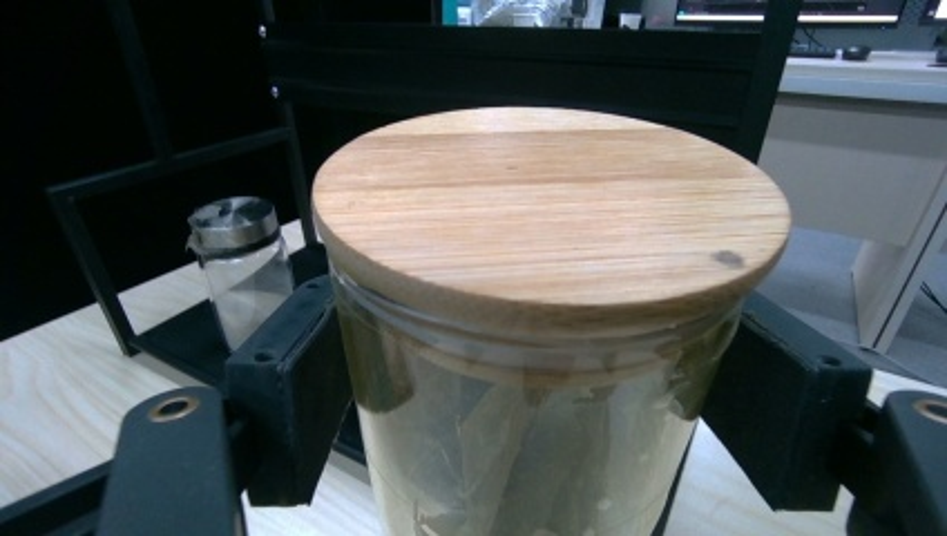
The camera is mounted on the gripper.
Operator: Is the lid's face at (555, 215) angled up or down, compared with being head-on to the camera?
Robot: Up
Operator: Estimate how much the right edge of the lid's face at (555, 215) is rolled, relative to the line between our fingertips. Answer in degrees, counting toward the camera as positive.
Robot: 0
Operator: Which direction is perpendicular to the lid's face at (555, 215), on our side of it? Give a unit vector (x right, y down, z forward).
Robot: x=0.02, y=-0.82, z=-0.57
